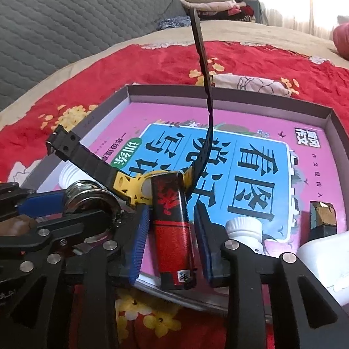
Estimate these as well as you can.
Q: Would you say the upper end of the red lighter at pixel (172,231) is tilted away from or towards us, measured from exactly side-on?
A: Away.
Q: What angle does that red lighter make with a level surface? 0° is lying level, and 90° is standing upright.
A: 15°.
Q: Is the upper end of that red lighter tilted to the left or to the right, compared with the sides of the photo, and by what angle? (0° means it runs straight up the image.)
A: 7° left.
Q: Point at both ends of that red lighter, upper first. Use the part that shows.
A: (165,172) and (179,290)
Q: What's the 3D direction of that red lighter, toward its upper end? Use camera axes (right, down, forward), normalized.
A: [-0.12, -0.90, 0.42]
